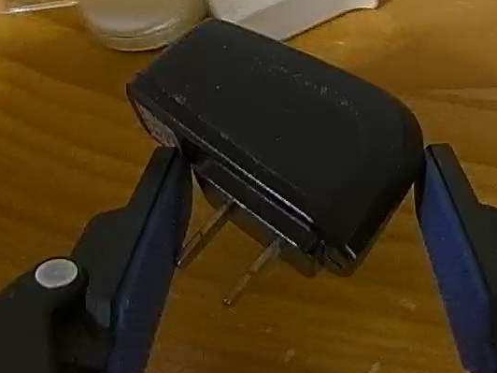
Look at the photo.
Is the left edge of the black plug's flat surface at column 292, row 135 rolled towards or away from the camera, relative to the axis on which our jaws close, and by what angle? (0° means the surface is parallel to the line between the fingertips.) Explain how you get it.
Normal (right, down, forward): (-0.13, -0.41, -0.90)
Line between the fingertips: (1.00, 0.02, -0.09)
Result: Away by 3°
